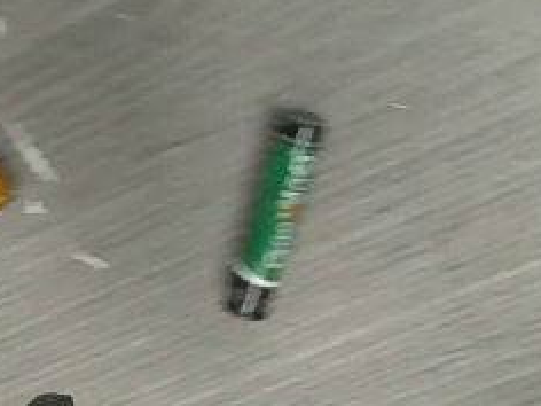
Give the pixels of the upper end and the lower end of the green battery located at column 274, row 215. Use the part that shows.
column 304, row 110 and column 244, row 317

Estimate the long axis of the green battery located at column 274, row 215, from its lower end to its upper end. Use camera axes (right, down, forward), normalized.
(0.27, -0.94, -0.20)

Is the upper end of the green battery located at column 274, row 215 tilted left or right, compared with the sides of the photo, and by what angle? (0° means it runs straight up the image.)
16° right

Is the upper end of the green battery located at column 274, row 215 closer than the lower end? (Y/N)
Y

